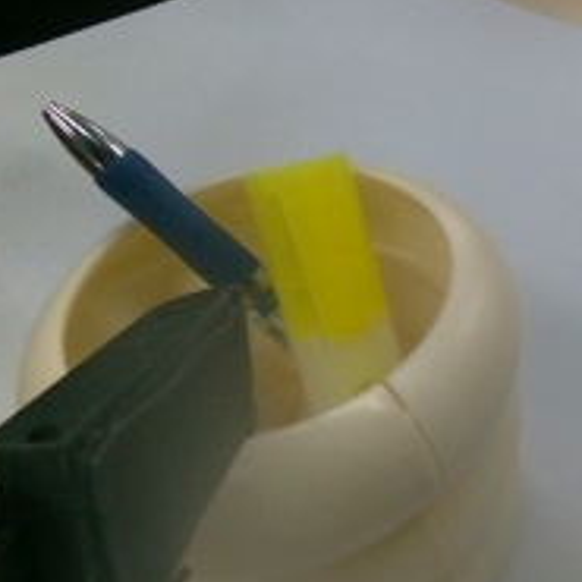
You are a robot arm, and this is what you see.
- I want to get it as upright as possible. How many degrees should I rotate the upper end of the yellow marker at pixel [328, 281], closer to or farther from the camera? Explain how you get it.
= Ends: upper [294, 164]; lower [363, 397]
Axis, lower to upper (right, down, forward): [-0.28, -0.96, -0.06]
Up: [-0.24, -0.70, -0.67]
Result: turn it 39 degrees closer to the camera
